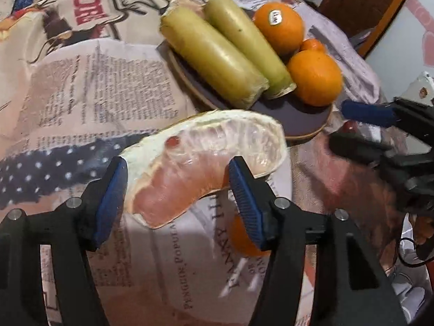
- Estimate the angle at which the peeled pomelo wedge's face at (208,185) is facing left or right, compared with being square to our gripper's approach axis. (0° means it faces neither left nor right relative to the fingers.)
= 5 deg right
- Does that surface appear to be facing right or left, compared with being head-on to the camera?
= Right
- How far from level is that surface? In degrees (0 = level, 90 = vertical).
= 18 deg
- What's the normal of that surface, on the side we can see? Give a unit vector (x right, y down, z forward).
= [0.26, -0.05, -0.96]
